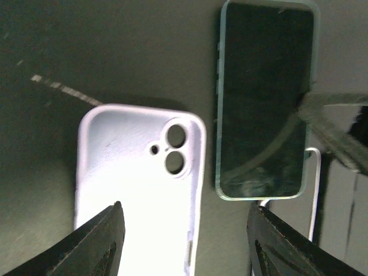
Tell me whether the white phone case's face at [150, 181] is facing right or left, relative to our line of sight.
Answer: Right.
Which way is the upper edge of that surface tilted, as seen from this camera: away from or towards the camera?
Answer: Towards the camera.
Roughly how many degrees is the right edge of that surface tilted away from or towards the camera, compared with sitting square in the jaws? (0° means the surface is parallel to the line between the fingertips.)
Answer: 33 deg away from the camera.
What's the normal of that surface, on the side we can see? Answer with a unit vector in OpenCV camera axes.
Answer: (0.53, 0.09, -0.85)
